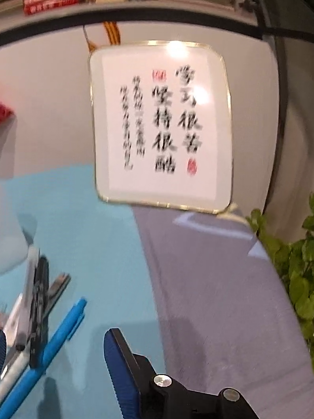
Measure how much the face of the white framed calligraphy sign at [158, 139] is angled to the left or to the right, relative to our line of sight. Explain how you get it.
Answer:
Normal (right, down, forward): (-0.09, 0.14, -0.99)
Result: To the left by 4°.
